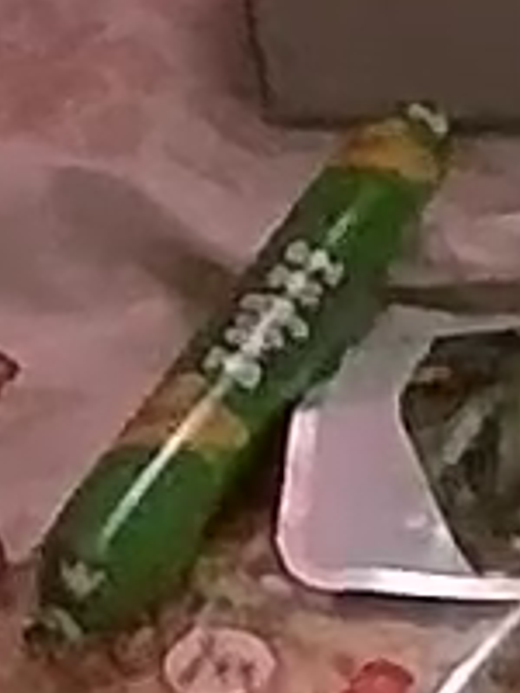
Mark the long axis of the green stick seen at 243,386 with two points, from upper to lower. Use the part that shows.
431,117 and 55,656

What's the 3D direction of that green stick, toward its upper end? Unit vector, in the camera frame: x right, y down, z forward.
[0.39, -0.56, 0.73]

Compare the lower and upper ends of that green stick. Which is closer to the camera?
lower

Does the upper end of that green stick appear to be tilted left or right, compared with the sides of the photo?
right

